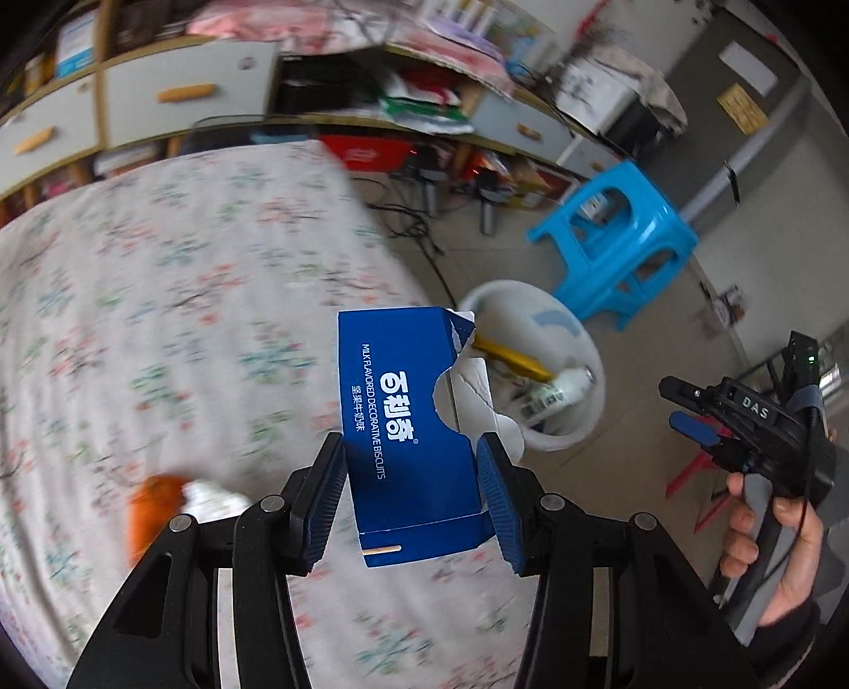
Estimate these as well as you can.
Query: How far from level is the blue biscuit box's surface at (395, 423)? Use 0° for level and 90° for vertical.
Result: 15 degrees
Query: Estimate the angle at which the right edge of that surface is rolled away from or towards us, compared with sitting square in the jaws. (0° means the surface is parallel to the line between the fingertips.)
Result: 6 degrees away from us
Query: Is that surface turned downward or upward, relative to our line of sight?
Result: Upward
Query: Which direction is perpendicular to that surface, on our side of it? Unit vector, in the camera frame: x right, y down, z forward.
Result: (0.14, -0.48, -0.87)
